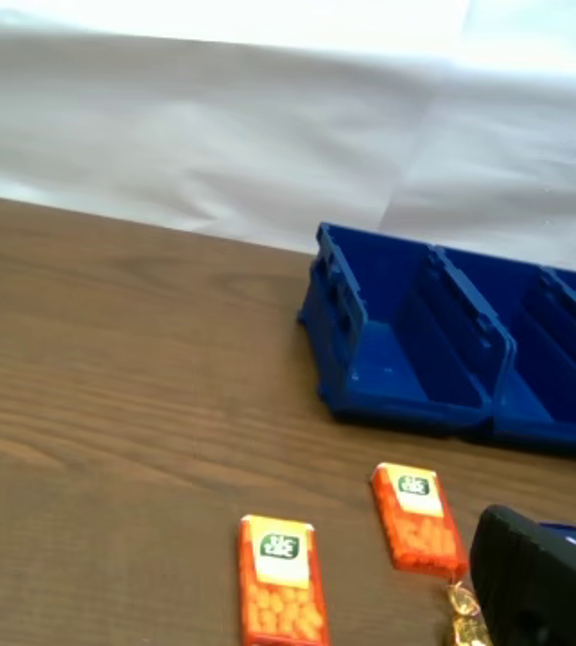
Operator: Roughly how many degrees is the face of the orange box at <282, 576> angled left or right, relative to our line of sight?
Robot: right by 15°
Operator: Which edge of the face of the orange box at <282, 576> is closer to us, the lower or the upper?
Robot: lower
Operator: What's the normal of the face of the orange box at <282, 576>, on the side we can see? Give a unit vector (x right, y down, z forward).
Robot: [0.21, -0.80, -0.55]
